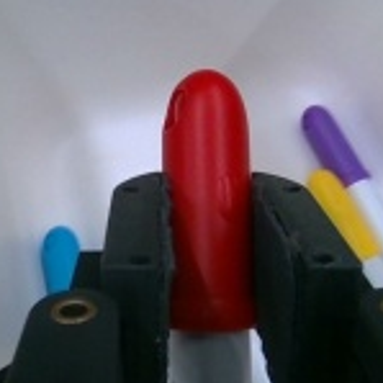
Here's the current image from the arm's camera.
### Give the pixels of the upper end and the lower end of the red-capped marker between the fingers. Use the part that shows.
<202, 70> and <219, 330>

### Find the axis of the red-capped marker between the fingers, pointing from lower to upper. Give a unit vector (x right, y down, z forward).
(-0.05, -0.94, 0.33)

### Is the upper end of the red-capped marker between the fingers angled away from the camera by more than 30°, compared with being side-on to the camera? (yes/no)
No.

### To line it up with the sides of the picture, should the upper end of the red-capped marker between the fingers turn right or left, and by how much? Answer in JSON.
{"turn": "right", "degrees": 4}

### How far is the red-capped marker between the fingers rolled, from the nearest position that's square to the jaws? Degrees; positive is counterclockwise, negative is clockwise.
3

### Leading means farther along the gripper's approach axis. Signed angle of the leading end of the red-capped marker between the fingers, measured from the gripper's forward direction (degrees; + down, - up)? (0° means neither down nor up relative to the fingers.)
-51

